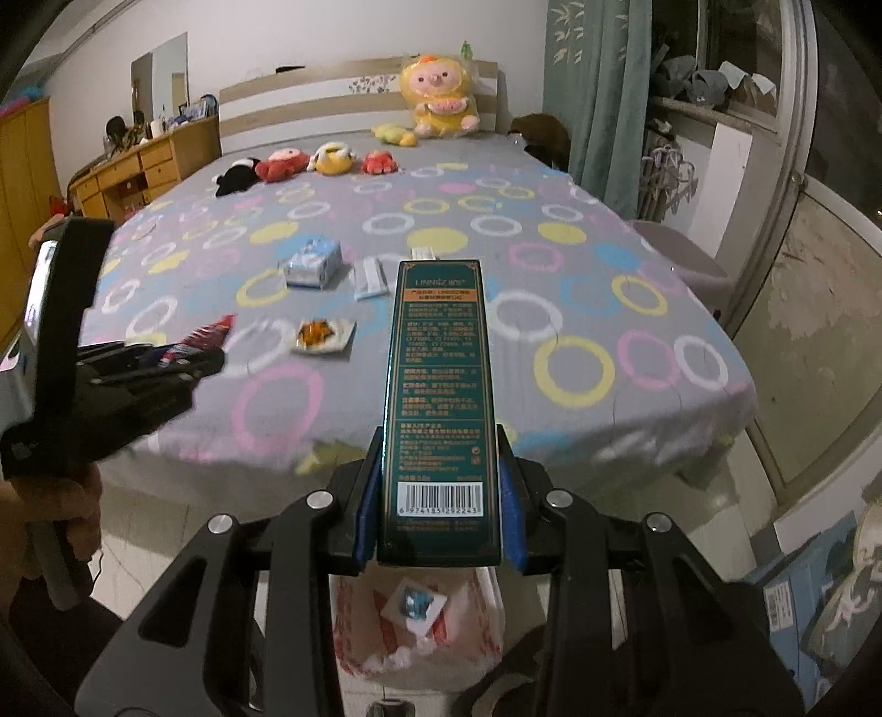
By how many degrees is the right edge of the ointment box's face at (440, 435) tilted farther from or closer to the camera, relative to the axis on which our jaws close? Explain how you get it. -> Normal (right, down, forward): [0.01, -0.53, -0.85]
Line between the fingertips: [1.00, 0.00, 0.00]
Result: 0 degrees.
